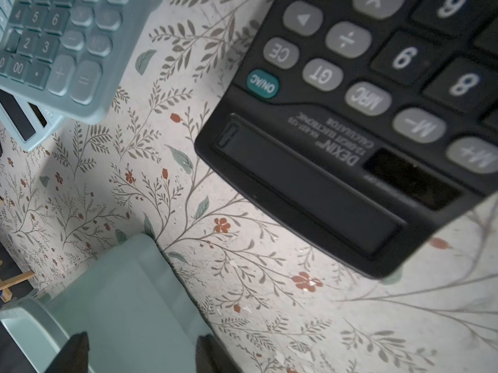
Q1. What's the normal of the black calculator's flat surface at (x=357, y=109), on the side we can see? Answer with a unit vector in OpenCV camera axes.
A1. x=-0.21, y=0.27, z=-0.94

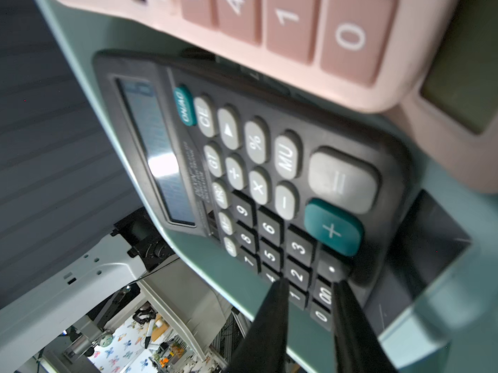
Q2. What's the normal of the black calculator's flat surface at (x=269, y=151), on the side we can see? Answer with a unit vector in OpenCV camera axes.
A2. x=-0.65, y=0.51, z=-0.56

